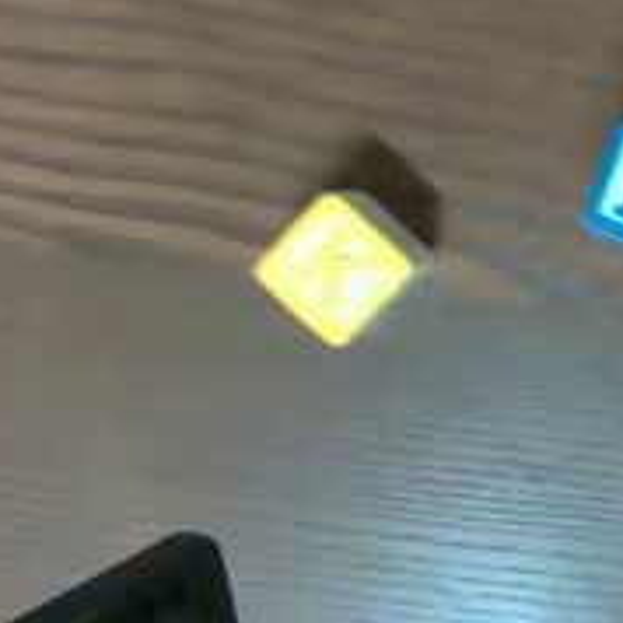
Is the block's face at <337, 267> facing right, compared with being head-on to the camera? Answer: no
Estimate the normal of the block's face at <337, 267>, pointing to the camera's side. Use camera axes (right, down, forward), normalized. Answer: x=-0.30, y=0.12, z=-0.95
